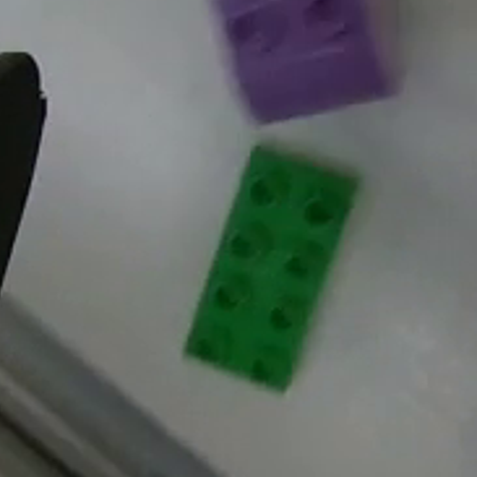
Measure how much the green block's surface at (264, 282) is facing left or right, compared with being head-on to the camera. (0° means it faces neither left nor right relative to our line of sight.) 9 degrees left.
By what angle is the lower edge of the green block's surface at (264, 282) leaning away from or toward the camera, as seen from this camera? 22 degrees away.
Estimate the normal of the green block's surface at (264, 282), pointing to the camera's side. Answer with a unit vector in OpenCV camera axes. (-0.18, 0.34, -0.93)
